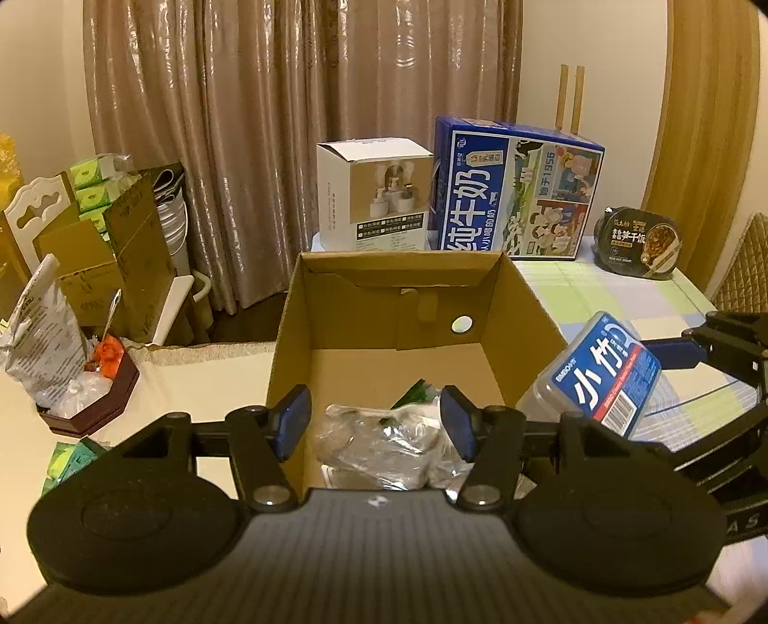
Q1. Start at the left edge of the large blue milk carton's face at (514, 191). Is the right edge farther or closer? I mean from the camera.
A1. farther

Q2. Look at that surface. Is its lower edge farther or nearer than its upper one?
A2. farther

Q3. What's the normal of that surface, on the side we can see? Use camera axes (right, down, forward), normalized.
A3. [0.10, 0.63, -0.77]

